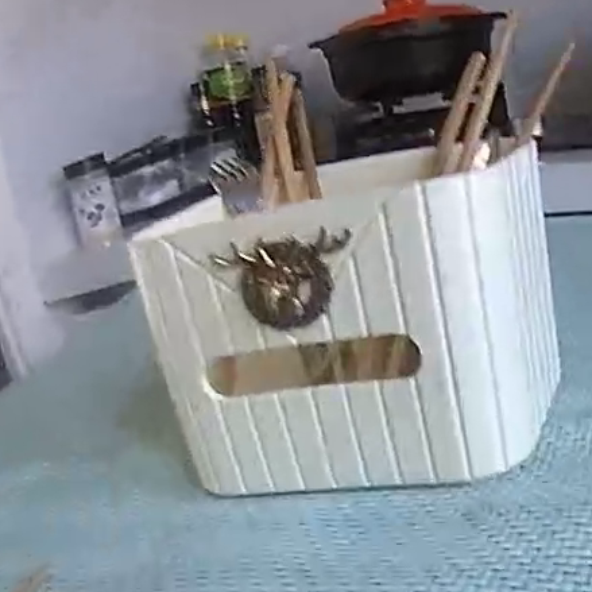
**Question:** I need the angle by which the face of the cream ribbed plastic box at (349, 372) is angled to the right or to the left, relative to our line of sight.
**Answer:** 22° left

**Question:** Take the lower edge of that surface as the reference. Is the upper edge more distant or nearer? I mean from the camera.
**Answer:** Nearer

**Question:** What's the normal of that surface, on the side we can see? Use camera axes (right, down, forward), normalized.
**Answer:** x=-0.39, y=0.33, z=-0.86

